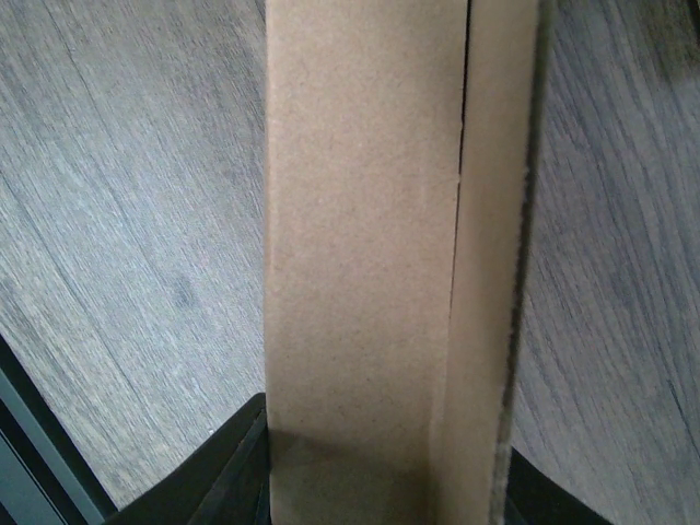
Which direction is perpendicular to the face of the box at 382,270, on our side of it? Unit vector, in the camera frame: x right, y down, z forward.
[-0.01, 0.19, -0.98]
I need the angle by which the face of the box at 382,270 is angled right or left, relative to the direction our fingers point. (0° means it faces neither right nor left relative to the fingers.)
0 deg.
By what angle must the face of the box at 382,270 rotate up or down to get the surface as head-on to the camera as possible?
Turn it 12 deg up.
